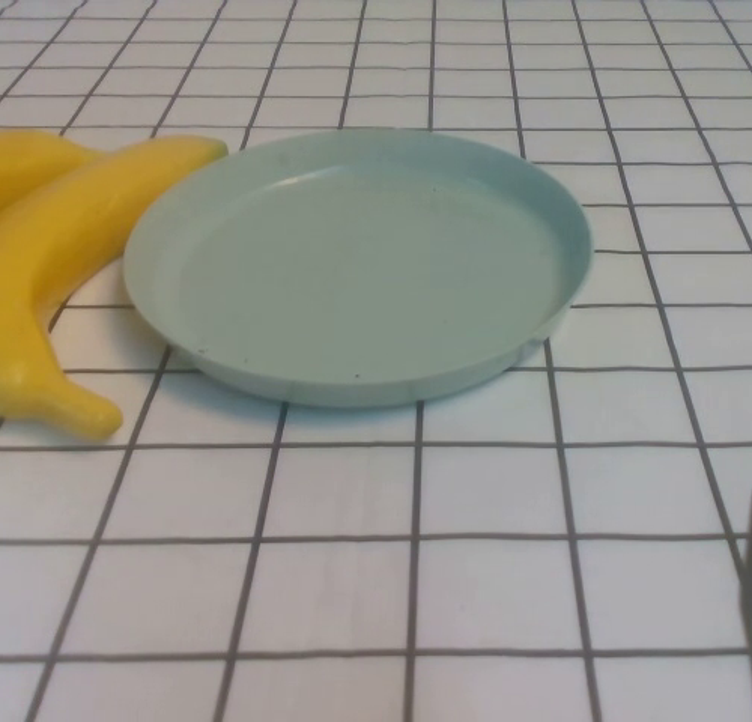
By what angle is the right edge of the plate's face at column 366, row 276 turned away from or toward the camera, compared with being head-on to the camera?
Toward the camera by 5 deg
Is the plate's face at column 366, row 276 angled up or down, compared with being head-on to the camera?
Up
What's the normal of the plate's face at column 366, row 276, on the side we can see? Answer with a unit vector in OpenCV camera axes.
[-0.05, -0.76, -0.65]
